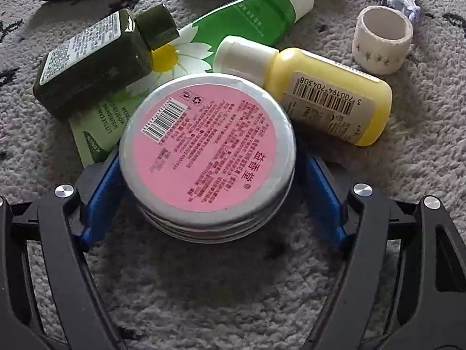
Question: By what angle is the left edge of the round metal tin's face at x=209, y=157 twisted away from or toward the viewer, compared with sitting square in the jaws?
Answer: away by 2 degrees

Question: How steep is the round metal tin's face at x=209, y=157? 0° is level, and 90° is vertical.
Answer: 7 degrees

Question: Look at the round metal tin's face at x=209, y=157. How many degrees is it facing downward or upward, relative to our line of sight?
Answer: up by 17 degrees

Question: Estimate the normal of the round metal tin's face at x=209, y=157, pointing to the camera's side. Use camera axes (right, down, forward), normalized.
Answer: x=0.03, y=-0.23, z=-0.97

